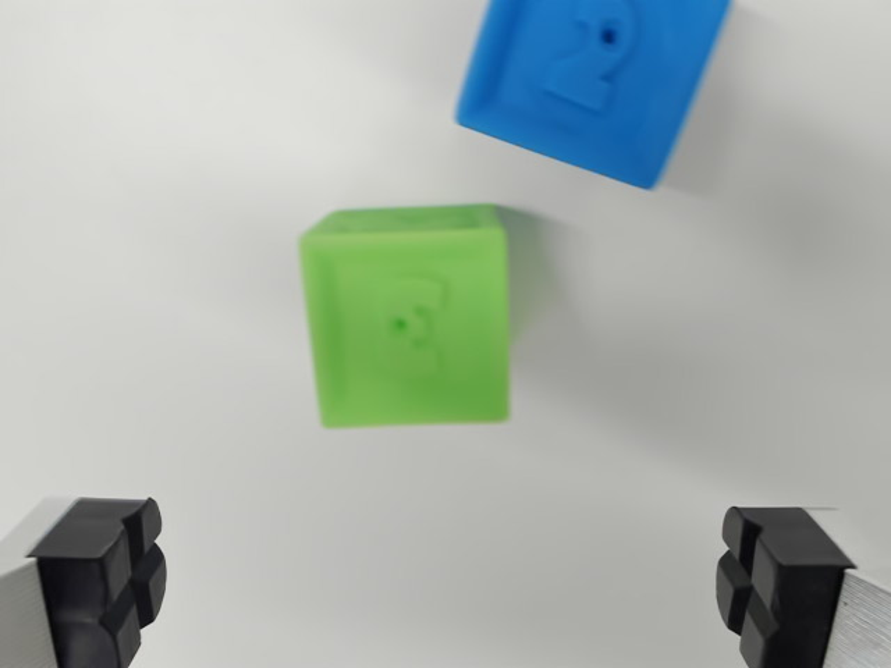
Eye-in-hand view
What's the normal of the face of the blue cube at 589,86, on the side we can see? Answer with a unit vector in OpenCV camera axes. (-0.04, 0.26, -0.96)
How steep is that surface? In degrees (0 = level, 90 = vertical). 1°
